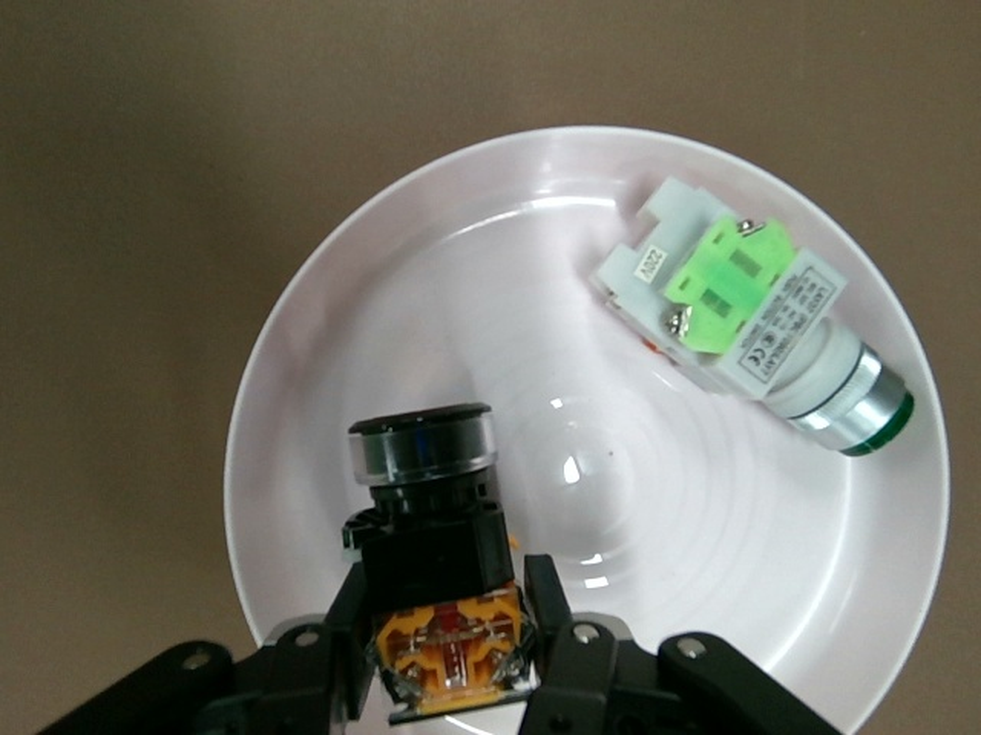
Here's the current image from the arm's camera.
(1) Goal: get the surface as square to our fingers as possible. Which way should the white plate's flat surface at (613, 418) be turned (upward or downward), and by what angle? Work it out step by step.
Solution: Normal (right, down, forward): (0.05, 0.01, -1.00)
Fingers: (0.00, -0.11, 0.99)
Result: Turn it 6 degrees down.
